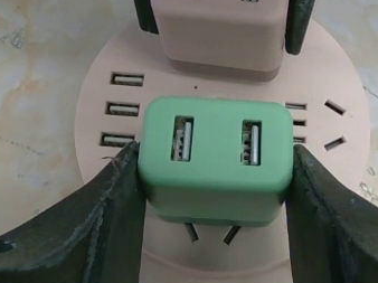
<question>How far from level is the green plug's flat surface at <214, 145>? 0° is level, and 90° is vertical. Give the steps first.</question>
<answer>Normal (right, down, forward): x=-0.04, y=-0.32, z=-0.95
Up: x=-0.04, y=-0.37, z=-0.93
Result: 3 deg</answer>
